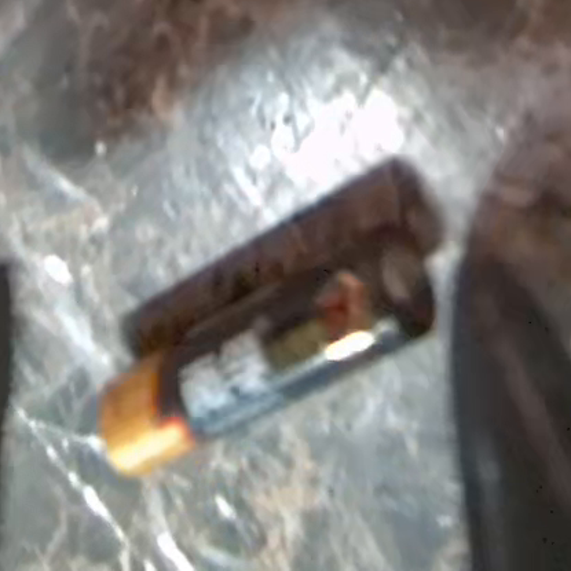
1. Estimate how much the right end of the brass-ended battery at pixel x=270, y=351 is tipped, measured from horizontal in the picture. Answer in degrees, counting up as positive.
28
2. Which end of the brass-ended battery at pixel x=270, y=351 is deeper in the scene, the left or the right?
the left end
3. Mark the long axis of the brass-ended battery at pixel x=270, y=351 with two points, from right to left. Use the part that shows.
x=426, y=268 and x=103, y=439
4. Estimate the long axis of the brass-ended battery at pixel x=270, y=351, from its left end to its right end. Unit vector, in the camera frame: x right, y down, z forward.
x=0.78, y=-0.37, z=-0.51
